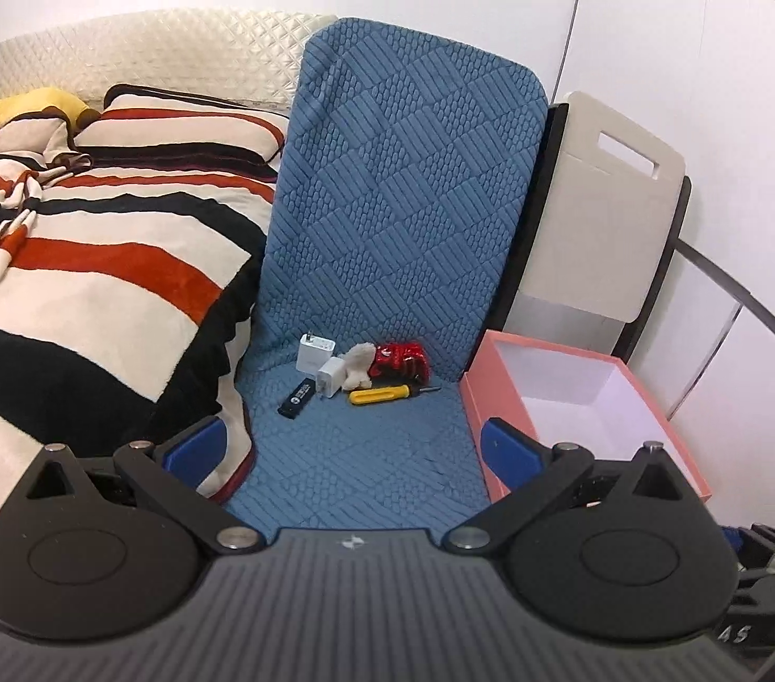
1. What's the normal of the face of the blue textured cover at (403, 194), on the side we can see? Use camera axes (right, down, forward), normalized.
x=0.03, y=0.47, z=-0.88
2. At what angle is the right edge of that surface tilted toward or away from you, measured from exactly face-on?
5 degrees away
